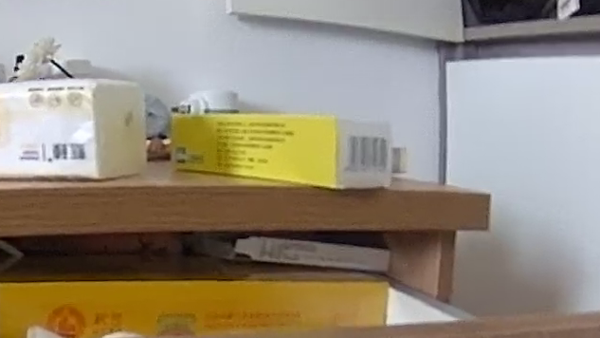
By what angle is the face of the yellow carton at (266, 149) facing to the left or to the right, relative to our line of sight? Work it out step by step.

Normal (right, down, forward): (-0.70, 0.00, -0.71)
Result: 47° left

